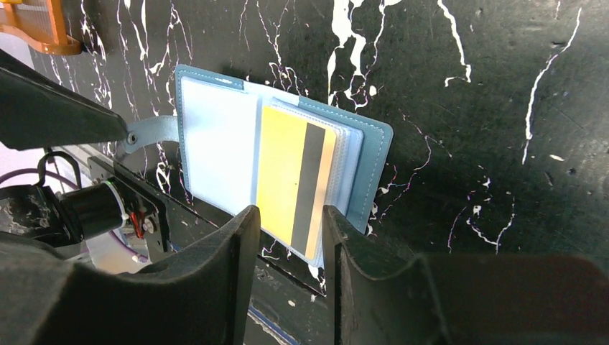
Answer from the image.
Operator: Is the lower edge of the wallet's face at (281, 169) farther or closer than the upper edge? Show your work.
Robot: Normal (right, down, forward): (-0.61, 0.26, -0.75)
Result: Farther
